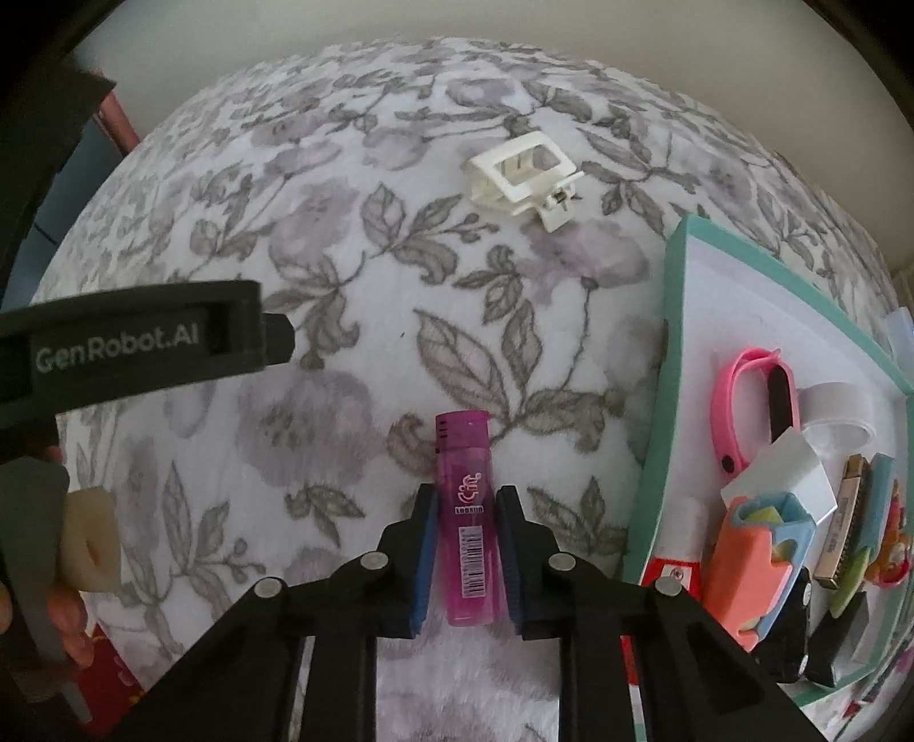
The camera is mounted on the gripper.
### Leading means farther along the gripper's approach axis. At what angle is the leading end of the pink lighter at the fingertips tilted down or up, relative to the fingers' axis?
60 deg up.

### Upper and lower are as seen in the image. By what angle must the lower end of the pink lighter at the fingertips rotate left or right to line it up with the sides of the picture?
Turn it 4 deg left.

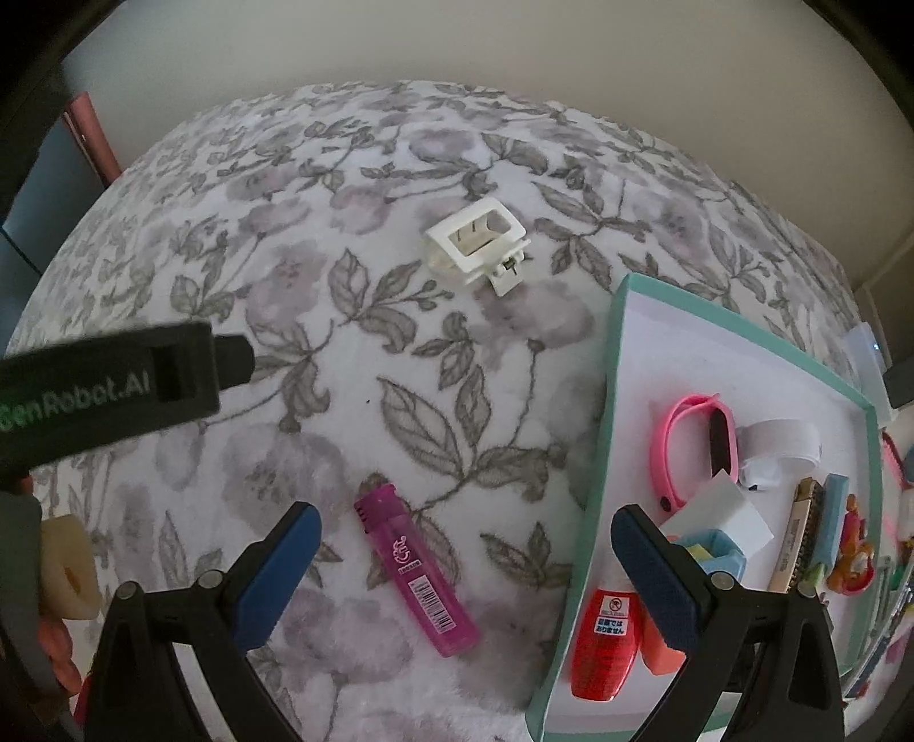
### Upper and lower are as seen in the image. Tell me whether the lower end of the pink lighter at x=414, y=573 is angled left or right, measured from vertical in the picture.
Right.

